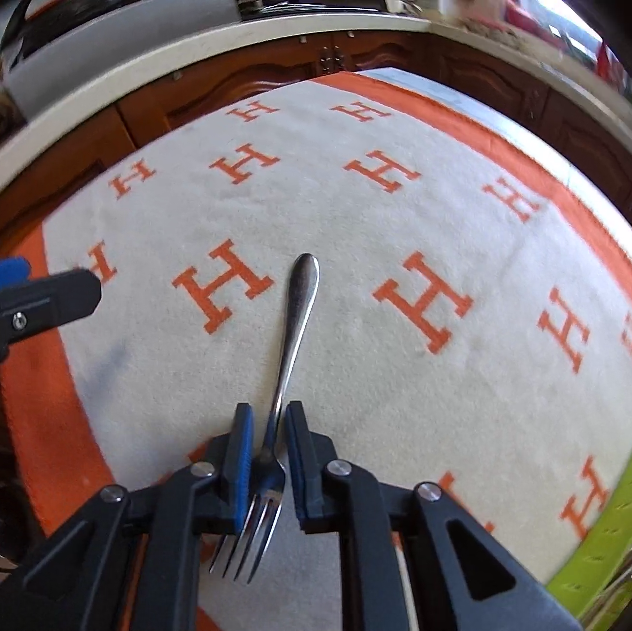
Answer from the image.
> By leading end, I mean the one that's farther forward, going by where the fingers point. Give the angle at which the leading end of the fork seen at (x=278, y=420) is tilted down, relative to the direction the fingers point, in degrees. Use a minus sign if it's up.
-51
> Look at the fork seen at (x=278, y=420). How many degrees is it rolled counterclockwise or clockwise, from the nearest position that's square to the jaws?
13° clockwise
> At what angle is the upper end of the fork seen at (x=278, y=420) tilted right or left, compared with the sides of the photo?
10° right
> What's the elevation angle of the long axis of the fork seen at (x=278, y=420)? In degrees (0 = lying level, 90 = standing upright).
1°
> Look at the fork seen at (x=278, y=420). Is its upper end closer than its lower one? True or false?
false
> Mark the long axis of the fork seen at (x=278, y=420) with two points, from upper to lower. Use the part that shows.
(x=304, y=252) and (x=246, y=583)
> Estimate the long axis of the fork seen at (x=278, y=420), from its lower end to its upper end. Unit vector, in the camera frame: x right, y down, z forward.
[0.10, -0.87, 0.48]
